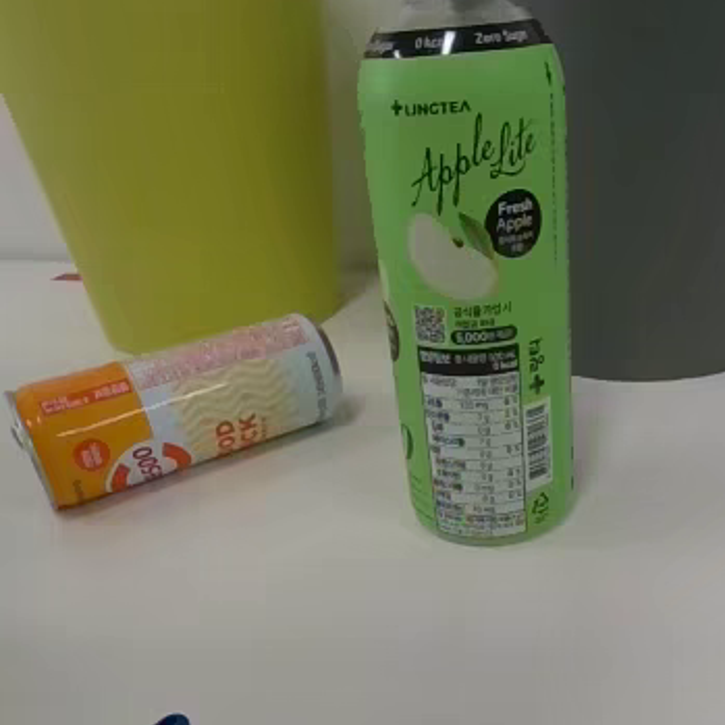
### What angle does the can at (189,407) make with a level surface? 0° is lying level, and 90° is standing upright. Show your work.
Ends: left (26,459); right (336,360)
Axis, right to left (right, down, forward): [-0.89, 0.30, -0.34]
Up: [-0.14, -0.92, -0.37]
Result: 2 degrees

